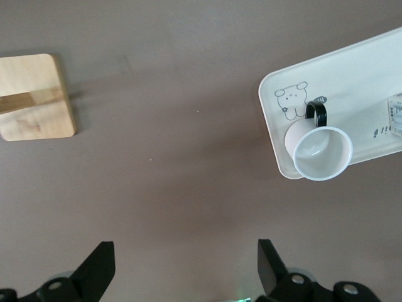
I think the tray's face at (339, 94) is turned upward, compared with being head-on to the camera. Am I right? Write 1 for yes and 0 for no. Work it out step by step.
Normal (right, down, forward): x=-0.08, y=0.36, z=-0.93
Result: 0

